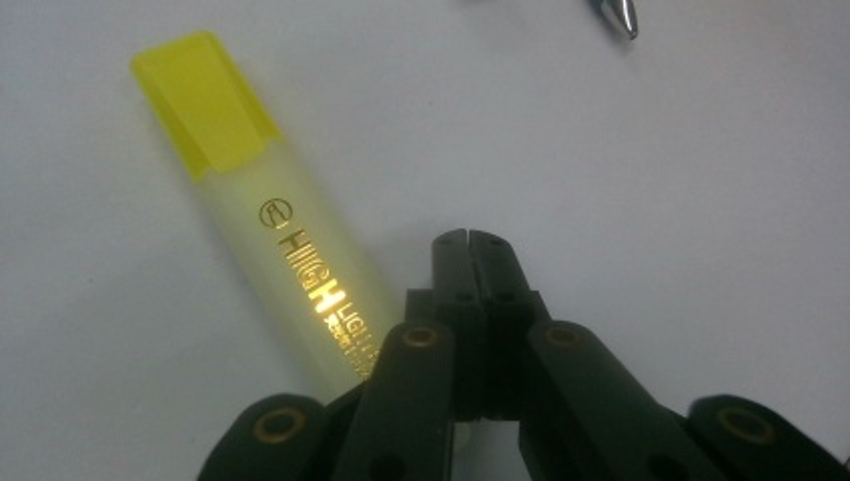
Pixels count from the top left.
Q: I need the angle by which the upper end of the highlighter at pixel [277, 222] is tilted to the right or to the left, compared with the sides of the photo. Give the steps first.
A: Ends: upper [164, 44]; lower [373, 373]
Result: Left by 32°.
